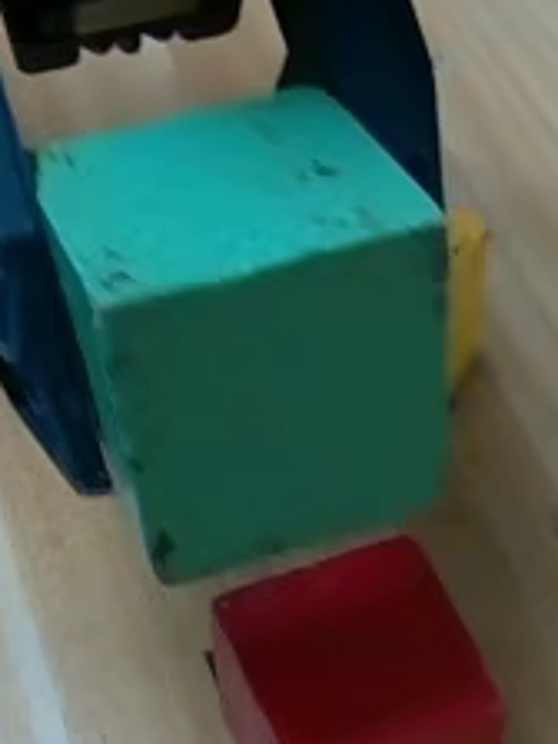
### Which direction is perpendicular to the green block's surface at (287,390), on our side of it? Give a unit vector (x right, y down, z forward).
[0.33, 0.46, -0.82]

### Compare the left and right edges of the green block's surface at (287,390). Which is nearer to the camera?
left

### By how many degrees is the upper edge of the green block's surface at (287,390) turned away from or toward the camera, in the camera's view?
toward by 30°

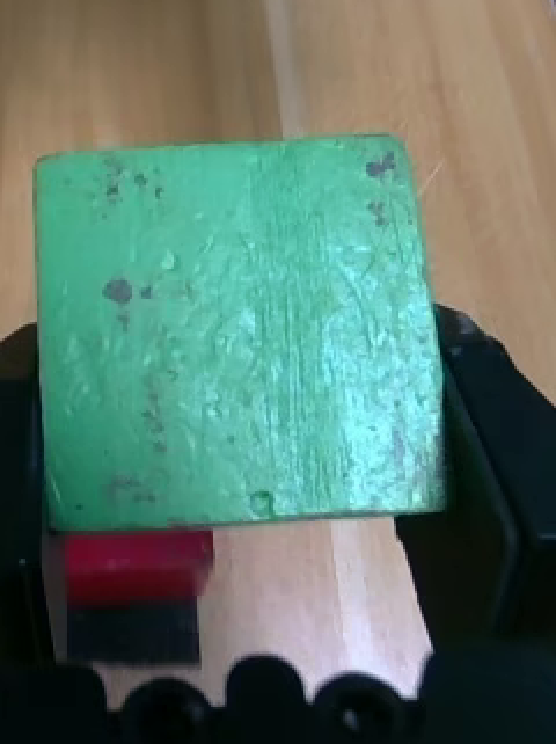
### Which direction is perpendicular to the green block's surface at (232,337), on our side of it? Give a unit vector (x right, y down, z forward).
[0.15, -0.20, -0.97]

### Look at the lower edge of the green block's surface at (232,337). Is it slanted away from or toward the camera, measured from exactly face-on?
toward

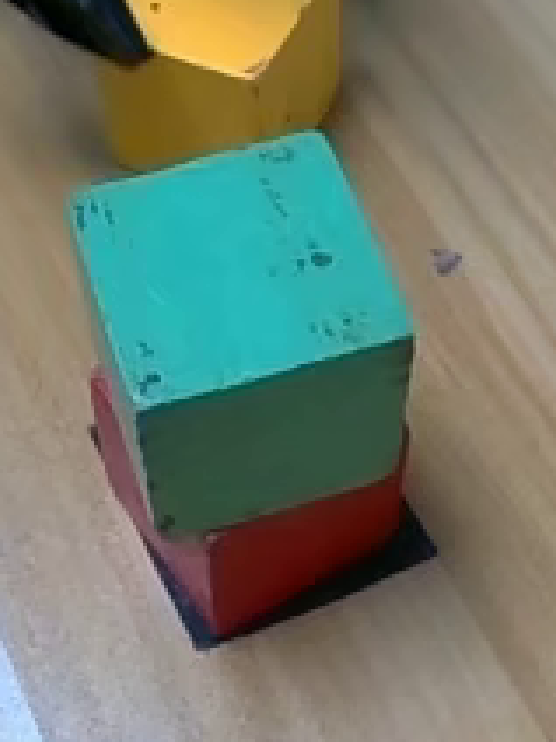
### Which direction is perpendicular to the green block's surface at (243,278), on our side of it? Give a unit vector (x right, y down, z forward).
[0.00, -0.59, -0.81]

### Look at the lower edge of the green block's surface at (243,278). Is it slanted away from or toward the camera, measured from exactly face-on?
toward

